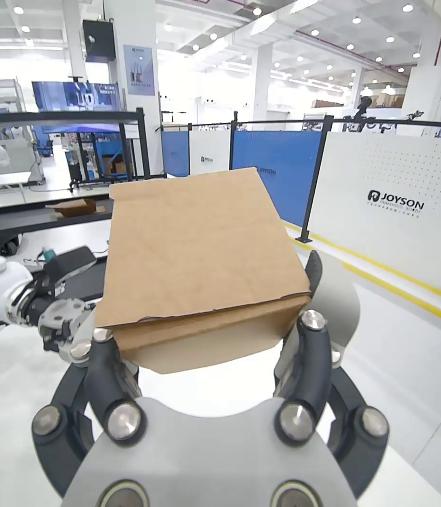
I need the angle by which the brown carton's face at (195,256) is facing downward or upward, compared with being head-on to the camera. Upward by 33 degrees
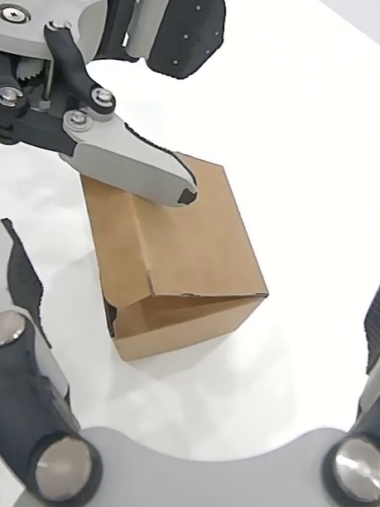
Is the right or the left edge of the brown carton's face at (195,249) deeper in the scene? The right edge
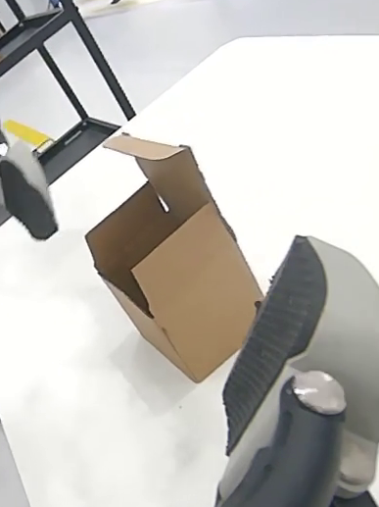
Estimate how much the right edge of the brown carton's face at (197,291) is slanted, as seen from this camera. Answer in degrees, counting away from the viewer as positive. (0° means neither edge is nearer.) 36
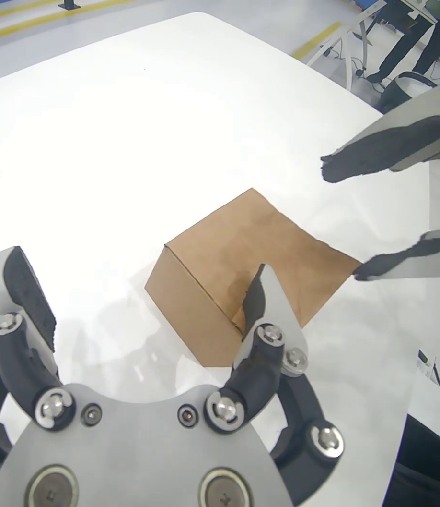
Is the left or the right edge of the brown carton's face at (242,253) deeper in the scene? The right edge
